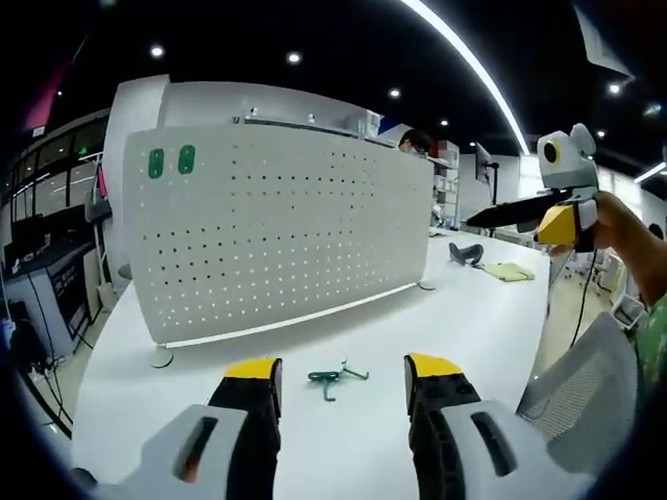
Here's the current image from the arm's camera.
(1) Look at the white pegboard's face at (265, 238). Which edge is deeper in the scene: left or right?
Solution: The right edge
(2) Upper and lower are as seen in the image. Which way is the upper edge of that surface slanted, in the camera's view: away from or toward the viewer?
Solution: Toward
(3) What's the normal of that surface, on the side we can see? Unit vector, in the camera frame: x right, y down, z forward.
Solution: x=0.53, y=0.23, z=-0.81
